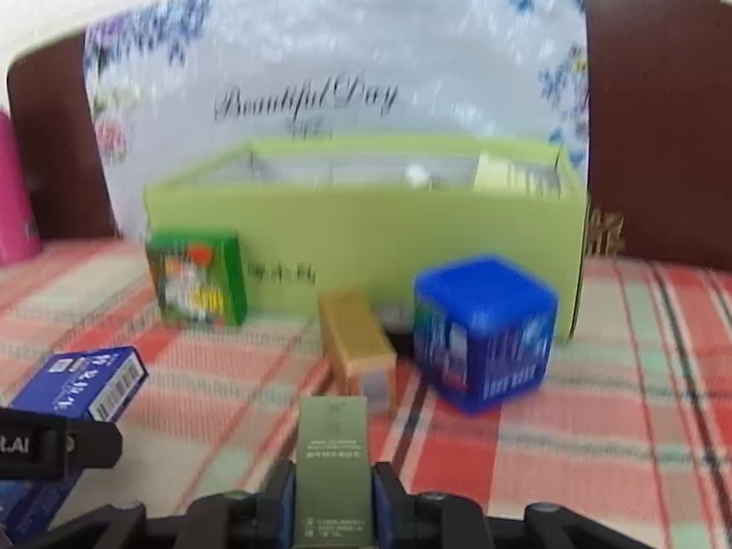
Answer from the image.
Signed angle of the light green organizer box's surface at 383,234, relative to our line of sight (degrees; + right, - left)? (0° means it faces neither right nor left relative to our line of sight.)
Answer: -15
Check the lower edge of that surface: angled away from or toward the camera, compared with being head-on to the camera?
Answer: away
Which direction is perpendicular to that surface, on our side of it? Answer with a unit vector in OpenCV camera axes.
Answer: x=-0.27, y=0.43, z=-0.86
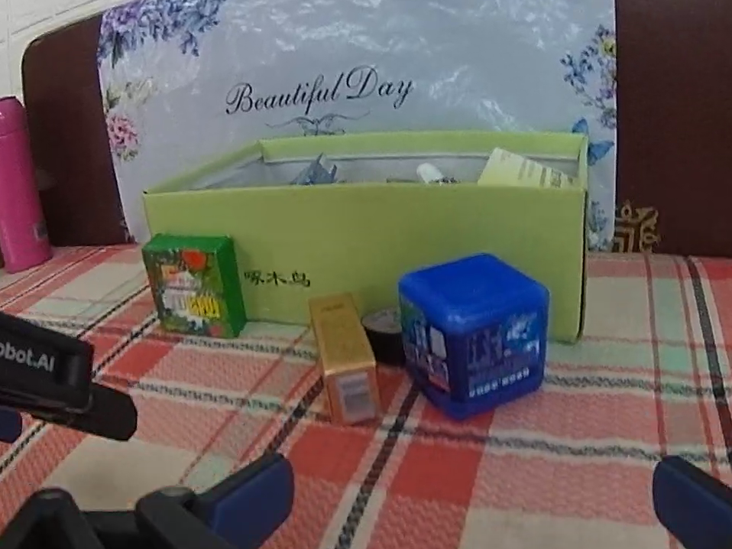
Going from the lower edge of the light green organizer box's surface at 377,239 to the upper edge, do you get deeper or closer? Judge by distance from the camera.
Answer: closer
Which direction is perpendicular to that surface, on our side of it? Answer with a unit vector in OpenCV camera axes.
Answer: x=-0.35, y=0.42, z=-0.84
